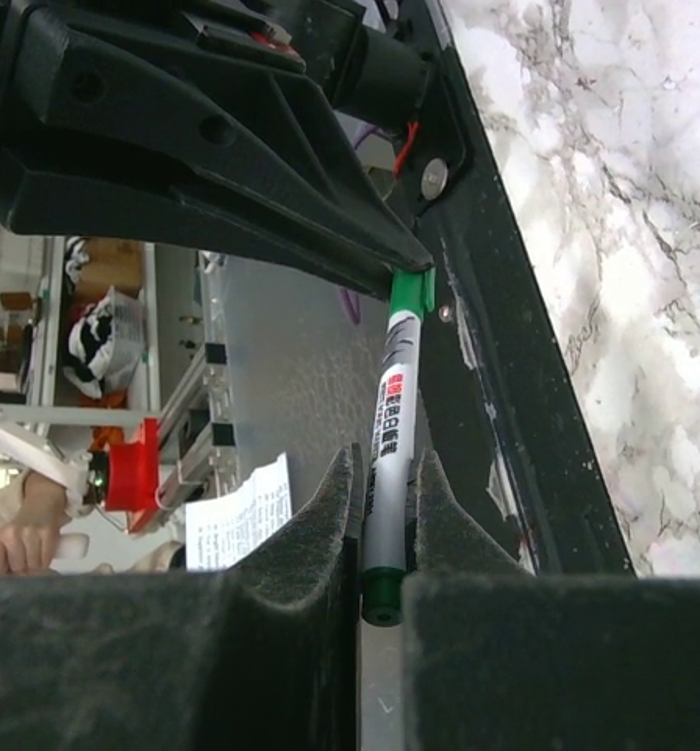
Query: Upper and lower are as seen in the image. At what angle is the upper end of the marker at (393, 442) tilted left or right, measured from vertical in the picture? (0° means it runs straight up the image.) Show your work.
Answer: Ends: upper (408, 267); lower (378, 626)
Result: 5 deg right
